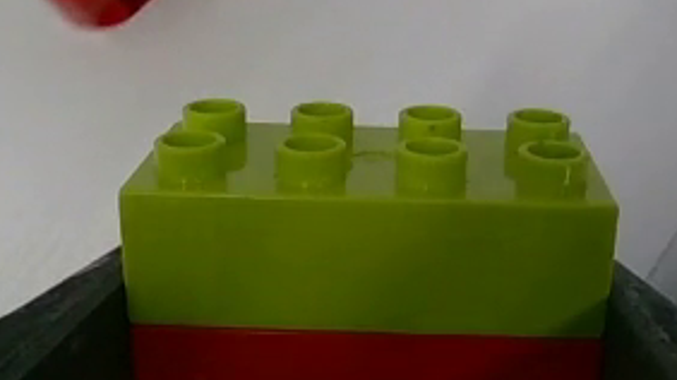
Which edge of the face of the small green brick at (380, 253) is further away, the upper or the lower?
Lower.
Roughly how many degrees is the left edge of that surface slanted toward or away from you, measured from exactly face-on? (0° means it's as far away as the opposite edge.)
3 deg away.
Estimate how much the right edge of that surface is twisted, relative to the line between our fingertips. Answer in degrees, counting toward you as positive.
0
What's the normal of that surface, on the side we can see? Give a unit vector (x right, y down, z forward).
x=-0.08, y=0.34, z=-0.94
